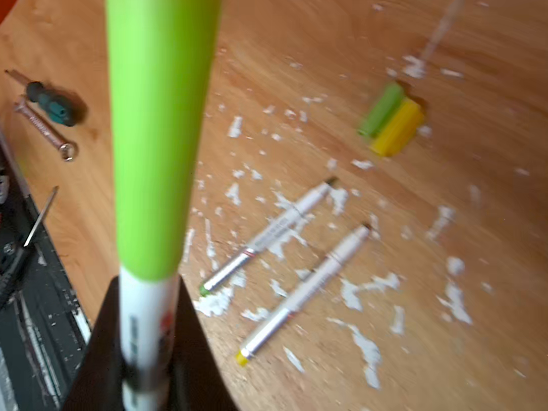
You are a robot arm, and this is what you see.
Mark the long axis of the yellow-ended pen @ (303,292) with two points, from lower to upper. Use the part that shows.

(237,360) and (368,226)

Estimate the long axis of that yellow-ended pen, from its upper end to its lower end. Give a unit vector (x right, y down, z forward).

(-0.69, 0.72, 0.09)

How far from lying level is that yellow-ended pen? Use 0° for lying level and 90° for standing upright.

0°

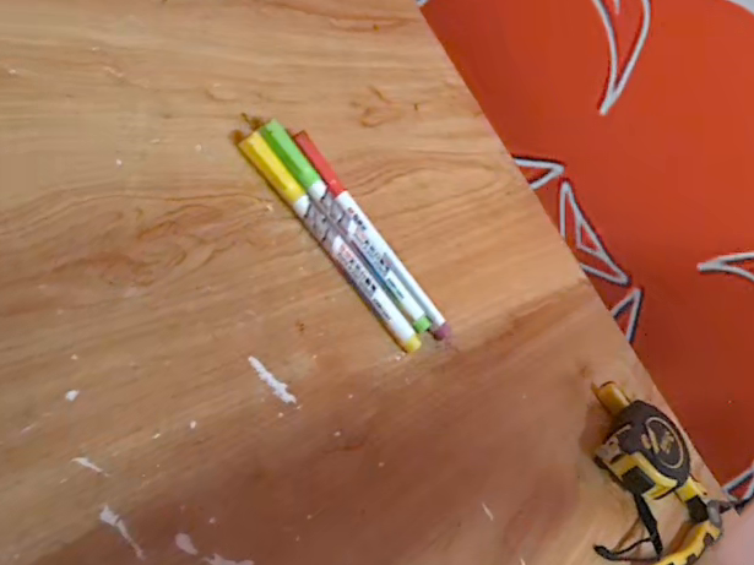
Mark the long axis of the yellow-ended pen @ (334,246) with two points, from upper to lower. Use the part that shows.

(244,135) and (417,348)

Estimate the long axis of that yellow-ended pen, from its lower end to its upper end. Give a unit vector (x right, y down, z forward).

(-0.65, -0.76, -0.01)

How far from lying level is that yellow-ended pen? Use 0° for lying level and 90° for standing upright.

0°

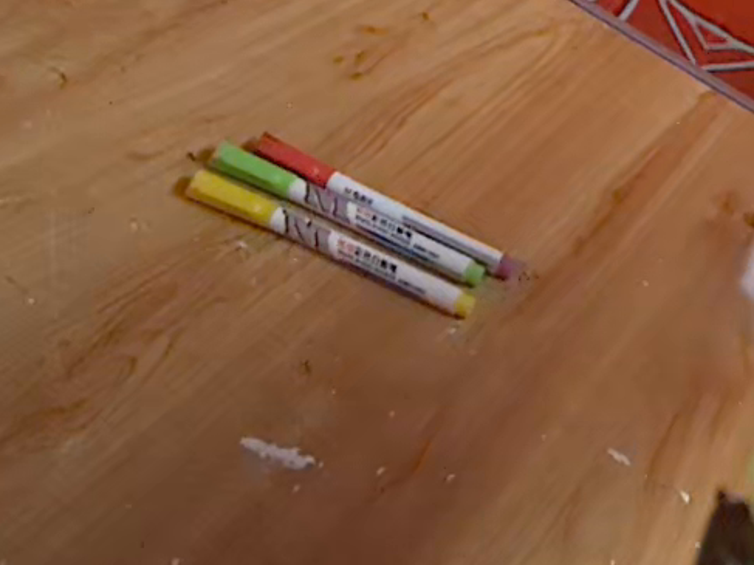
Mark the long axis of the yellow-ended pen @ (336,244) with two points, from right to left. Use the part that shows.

(473,308) and (189,176)

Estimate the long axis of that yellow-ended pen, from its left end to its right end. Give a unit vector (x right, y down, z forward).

(0.89, 0.43, -0.17)

